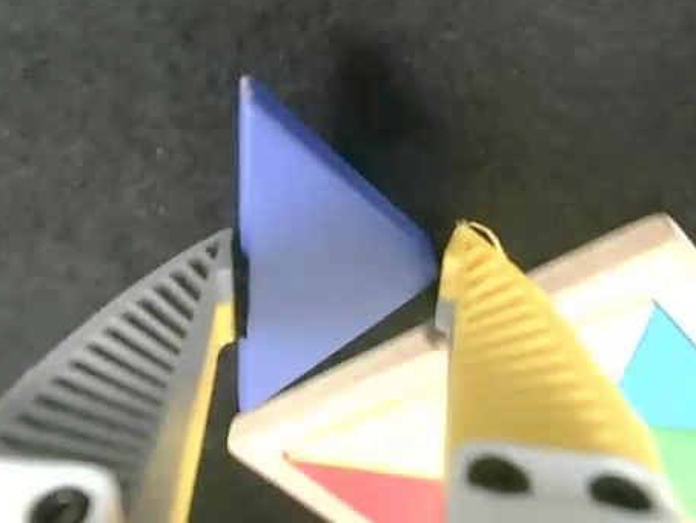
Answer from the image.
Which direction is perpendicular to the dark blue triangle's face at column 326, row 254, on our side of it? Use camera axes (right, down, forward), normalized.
x=0.13, y=0.67, z=-0.73
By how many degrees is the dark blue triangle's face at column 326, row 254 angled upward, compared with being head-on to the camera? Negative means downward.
-42
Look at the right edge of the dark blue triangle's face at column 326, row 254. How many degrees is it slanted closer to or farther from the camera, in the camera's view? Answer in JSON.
{"direction": "farther", "degrees": 8}
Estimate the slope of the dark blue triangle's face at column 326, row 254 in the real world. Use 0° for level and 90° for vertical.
10°
